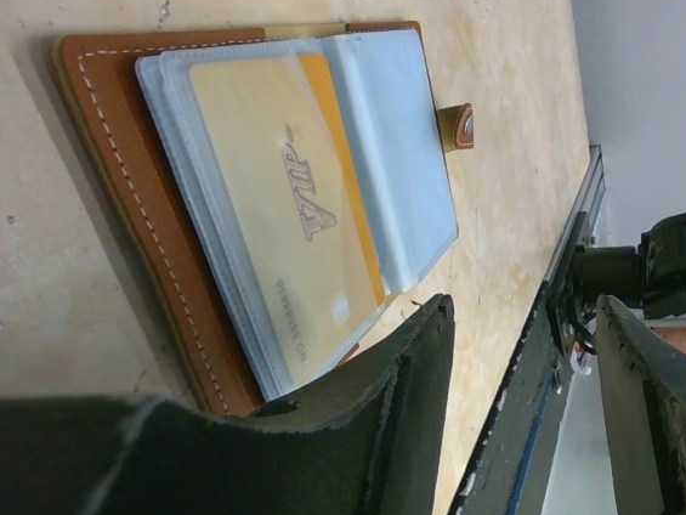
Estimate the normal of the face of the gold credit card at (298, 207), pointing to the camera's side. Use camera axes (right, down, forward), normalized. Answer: (0.82, -0.03, -0.57)
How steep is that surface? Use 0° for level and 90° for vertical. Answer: 1 deg
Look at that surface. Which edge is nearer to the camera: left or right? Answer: The left edge
